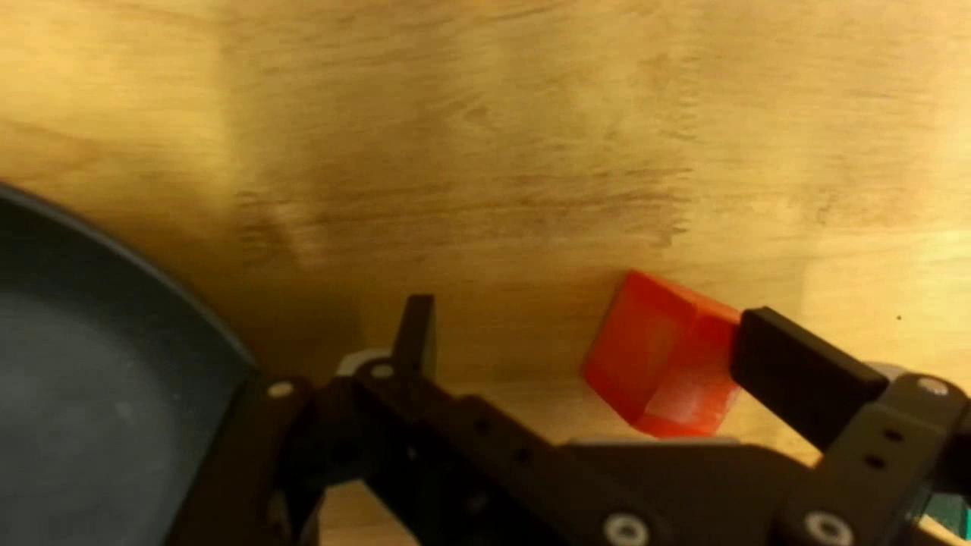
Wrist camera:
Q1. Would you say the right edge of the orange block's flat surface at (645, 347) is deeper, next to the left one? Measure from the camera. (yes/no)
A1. No

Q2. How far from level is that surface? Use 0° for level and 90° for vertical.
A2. 71°

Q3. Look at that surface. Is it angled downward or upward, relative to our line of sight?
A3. Up

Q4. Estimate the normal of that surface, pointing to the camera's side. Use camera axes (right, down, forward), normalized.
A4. [-0.84, -0.23, -0.49]

